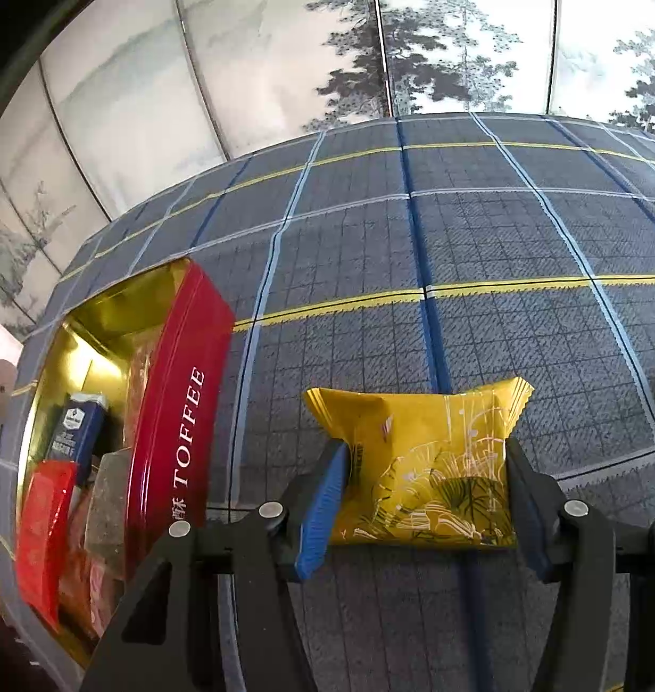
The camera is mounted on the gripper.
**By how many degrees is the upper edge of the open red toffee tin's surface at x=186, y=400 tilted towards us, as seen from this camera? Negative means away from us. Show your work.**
Normal (right, down, forward): x=0.96, y=-0.14, z=-0.26
Result: -8

